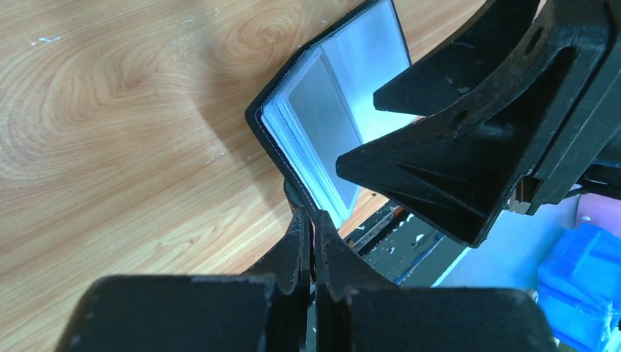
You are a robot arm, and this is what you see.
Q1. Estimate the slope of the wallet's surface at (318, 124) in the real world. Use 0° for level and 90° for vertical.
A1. 23 degrees

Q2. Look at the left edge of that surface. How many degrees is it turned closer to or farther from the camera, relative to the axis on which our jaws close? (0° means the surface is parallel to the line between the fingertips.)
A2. 53 degrees closer

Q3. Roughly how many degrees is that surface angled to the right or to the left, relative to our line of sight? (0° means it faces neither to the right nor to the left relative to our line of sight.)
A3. 55 degrees right

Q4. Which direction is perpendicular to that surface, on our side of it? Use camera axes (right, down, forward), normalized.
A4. [0.79, -0.04, -0.61]

